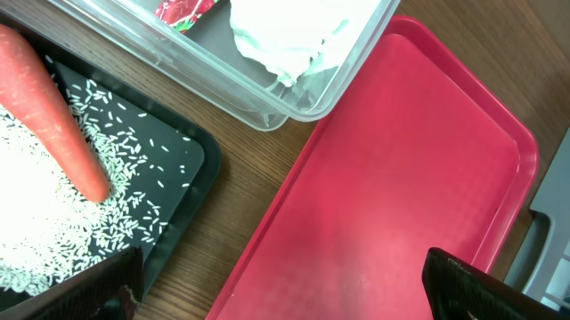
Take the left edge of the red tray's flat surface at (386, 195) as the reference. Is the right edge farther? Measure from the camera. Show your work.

Normal (right, down, forward): (0.31, 0.07, -0.95)
Result: yes

